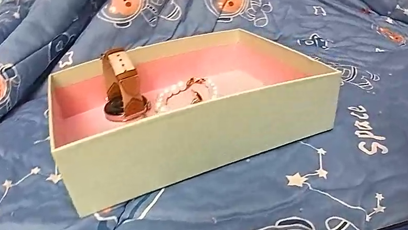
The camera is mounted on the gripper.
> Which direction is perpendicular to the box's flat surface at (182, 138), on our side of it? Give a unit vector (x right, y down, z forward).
x=0.42, y=0.39, z=-0.82
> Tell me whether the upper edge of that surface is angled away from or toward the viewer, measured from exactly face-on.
toward
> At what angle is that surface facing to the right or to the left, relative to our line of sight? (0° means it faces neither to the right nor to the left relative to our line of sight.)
25 degrees right
